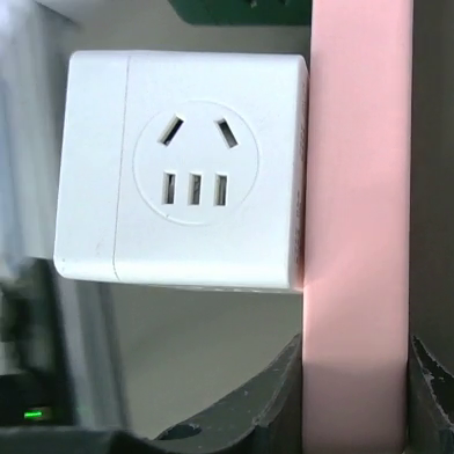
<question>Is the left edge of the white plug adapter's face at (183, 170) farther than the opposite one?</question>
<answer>Yes.</answer>
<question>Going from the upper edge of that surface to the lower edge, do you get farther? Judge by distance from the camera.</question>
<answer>No.</answer>
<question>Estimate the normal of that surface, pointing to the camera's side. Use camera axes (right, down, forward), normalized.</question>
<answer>[-0.35, -0.18, -0.92]</answer>
